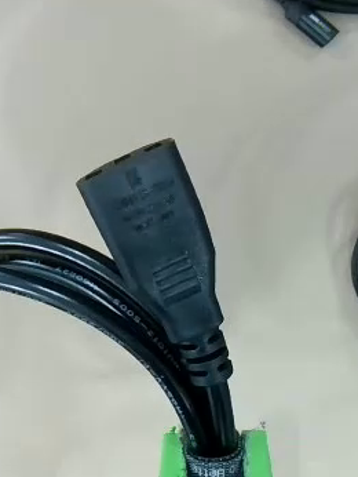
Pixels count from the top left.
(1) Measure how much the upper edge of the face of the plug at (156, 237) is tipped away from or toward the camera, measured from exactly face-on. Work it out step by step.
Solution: Normal (right, down, forward): (0.03, 0.26, -0.96)
Result: 15 degrees toward.
